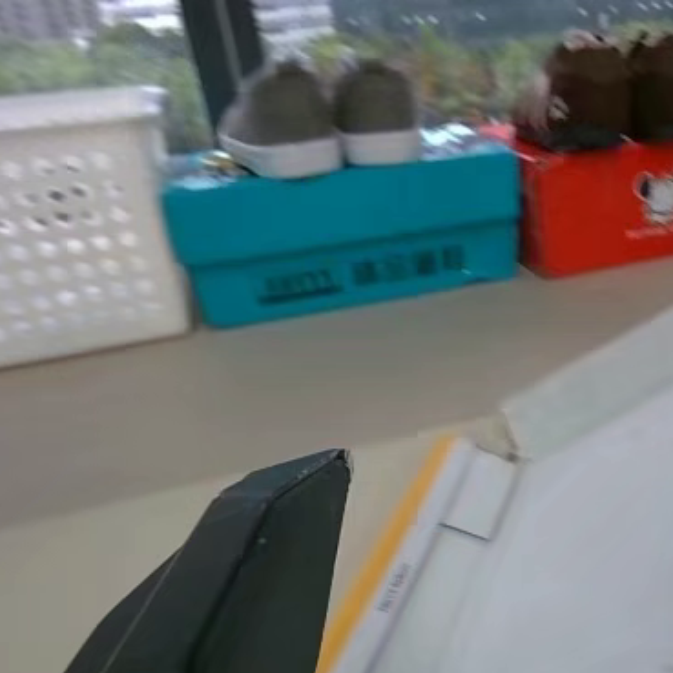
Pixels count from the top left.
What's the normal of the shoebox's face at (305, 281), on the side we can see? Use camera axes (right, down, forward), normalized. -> (0.16, 0.52, -0.84)
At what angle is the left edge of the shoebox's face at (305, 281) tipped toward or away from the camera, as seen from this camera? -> toward the camera by 8 degrees
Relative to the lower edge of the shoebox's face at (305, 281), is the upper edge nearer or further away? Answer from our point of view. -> nearer
